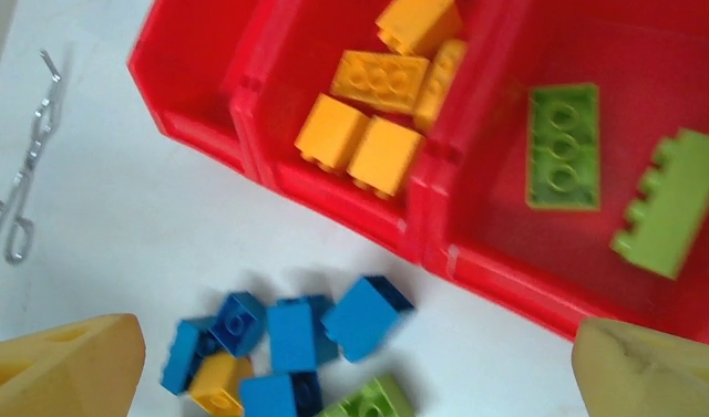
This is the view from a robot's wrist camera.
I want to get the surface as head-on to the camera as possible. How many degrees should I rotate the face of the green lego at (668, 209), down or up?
turn it 7 deg down

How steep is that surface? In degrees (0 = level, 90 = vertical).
0 deg

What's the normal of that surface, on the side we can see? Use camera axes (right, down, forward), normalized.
x=-0.45, y=-0.13, z=-0.89

